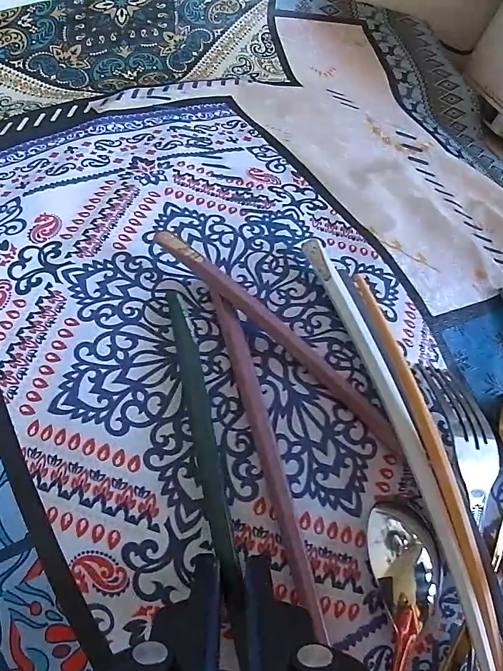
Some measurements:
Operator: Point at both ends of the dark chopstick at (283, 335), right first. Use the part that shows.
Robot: (401, 448) and (157, 232)
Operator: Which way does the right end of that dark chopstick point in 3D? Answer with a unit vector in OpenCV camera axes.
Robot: (0.74, 0.65, -0.16)
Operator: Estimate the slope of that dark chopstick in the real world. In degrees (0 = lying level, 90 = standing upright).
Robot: 3 degrees.
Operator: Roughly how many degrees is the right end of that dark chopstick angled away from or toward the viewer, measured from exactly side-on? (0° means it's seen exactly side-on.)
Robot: Toward the viewer by 7 degrees.
